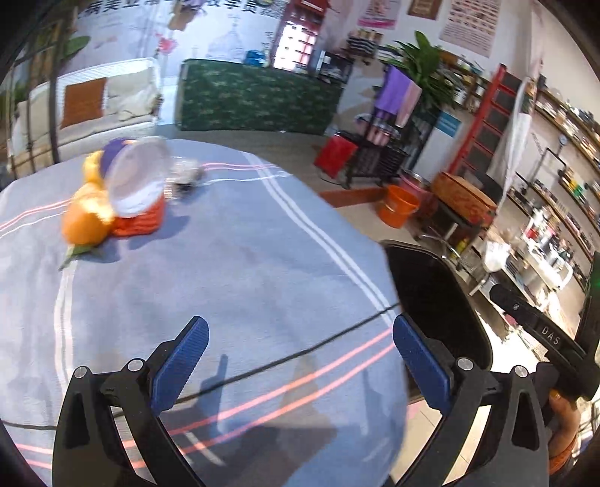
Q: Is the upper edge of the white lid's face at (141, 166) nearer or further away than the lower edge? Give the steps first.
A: Normal (right, down, forward): x=0.76, y=0.63, z=-0.16
Result: Nearer.
